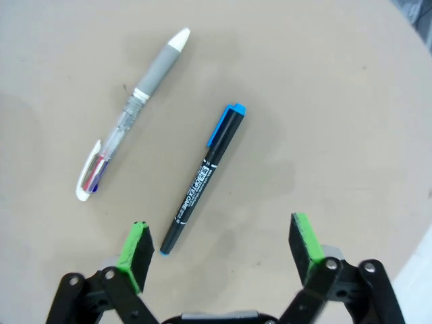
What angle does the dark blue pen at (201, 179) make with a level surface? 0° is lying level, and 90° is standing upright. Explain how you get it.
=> Ends: upper (238, 104); lower (164, 254)
Axis, lower to upper (right, down, forward): (0.44, -0.88, -0.21)
Up: (0.18, 0.30, -0.94)
Result: 0 degrees
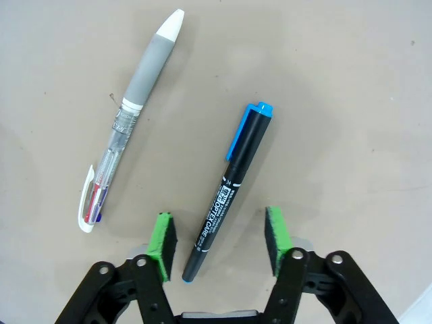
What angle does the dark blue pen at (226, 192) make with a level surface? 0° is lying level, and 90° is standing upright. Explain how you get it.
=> Ends: lower (186, 281); upper (263, 102)
Axis, upper to lower (right, down, forward): (-0.34, 0.88, 0.33)
Up: (0.08, 0.37, -0.92)
Result: 0 degrees
